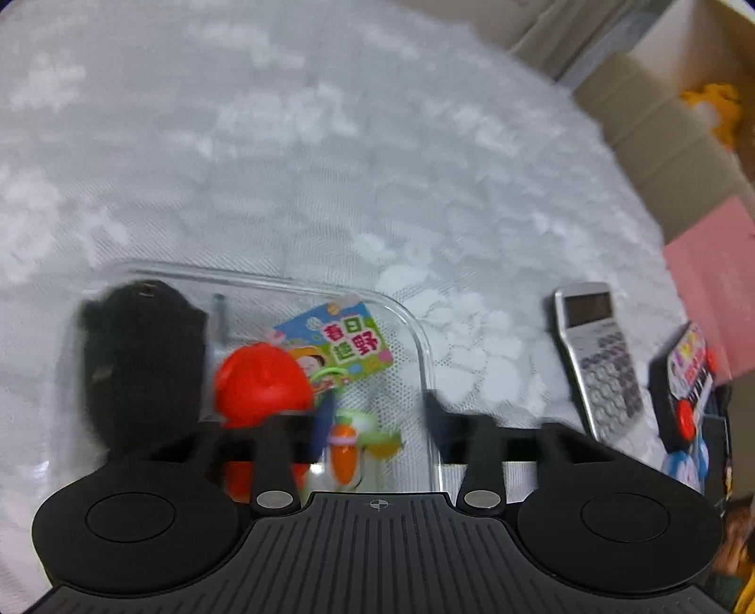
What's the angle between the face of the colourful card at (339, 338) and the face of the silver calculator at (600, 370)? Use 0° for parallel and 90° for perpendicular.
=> 35°.
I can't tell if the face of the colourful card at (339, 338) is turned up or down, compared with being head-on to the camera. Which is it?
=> Down.
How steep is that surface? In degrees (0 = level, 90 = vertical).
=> 39°.
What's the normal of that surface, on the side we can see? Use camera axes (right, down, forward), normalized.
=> (0.04, 0.10, -0.99)
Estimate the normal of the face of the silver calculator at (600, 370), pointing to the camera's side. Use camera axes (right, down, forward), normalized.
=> (0.37, -0.38, -0.85)
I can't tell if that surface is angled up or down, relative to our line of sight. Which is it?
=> Up.
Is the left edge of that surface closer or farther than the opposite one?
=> Closer.
